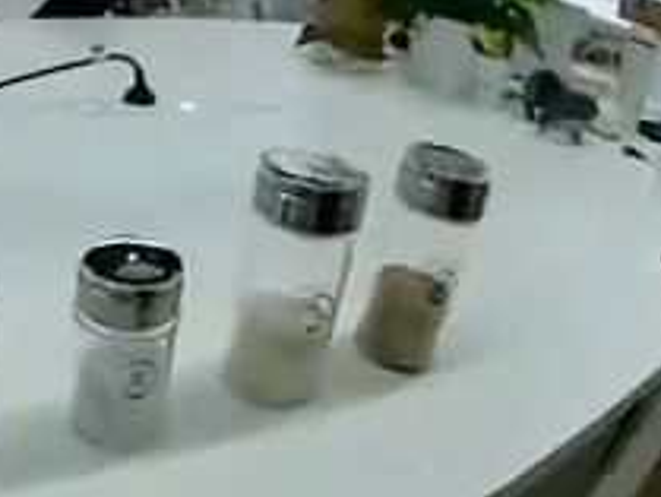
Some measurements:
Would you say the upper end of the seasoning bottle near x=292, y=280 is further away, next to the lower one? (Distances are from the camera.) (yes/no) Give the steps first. Ends: upper x=315, y=153; lower x=264, y=406
Axis, lower to upper (right, down, forward): [0.19, -0.89, -0.41]
Result: No
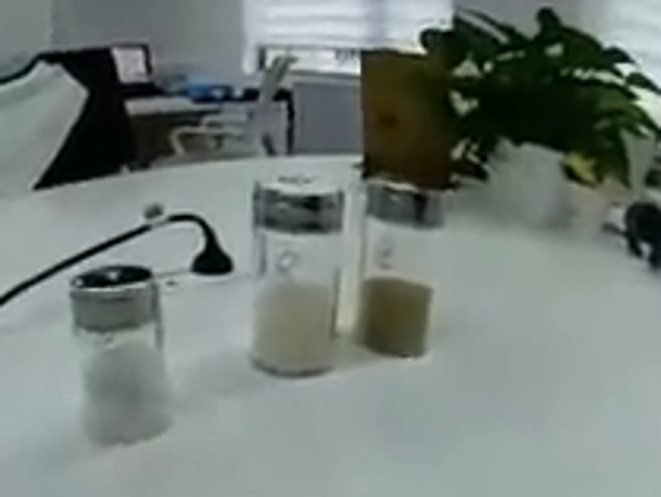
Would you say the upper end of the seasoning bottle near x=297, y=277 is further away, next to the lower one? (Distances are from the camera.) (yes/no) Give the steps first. Ends: upper x=301, y=178; lower x=291, y=376
Axis, lower to upper (right, down, forward): [0.09, -0.96, -0.26]
Result: No
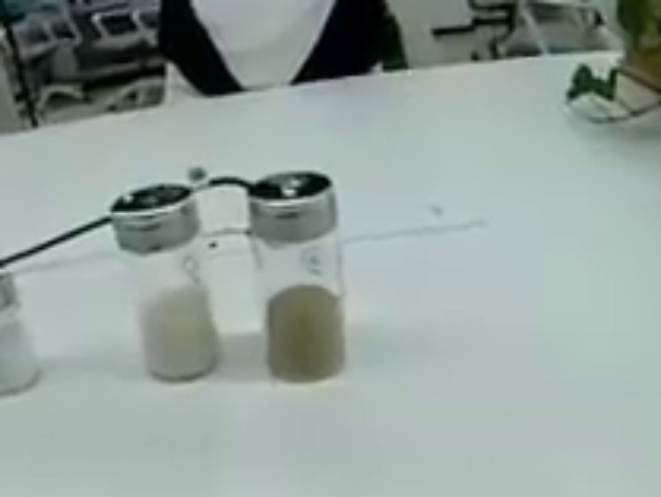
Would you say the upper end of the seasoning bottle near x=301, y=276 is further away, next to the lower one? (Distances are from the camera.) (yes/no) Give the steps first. Ends: upper x=289, y=172; lower x=307, y=382
Axis, lower to upper (right, down, forward): [-0.07, -0.91, -0.40]
Result: No
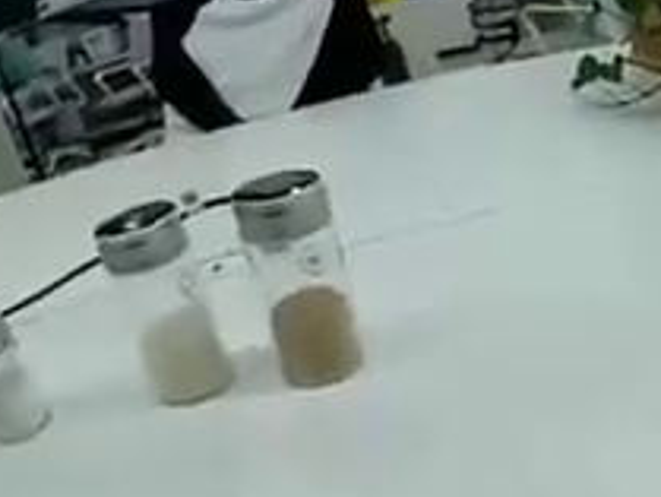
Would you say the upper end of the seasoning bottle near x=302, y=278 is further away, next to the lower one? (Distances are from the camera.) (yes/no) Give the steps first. Ends: upper x=269, y=173; lower x=331, y=384
Axis, lower to upper (right, down, forward): [-0.25, -0.90, -0.36]
Result: No
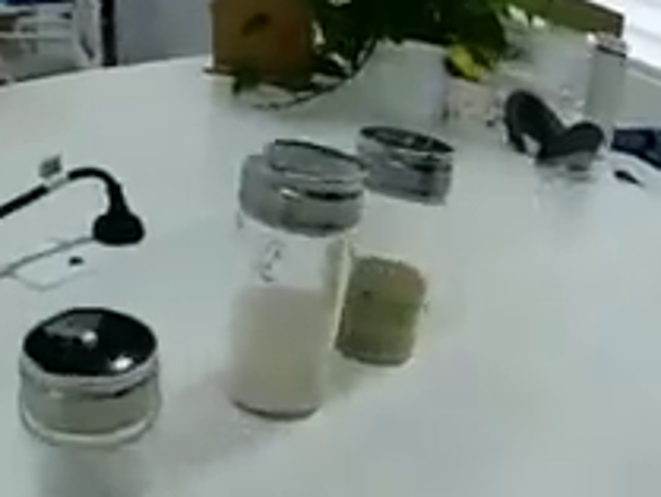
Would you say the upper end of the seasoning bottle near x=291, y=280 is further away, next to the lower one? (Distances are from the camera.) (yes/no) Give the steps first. Ends: upper x=304, y=143; lower x=271, y=416
Axis, lower to upper (right, down, forward): [0.14, -0.91, -0.40]
Result: No
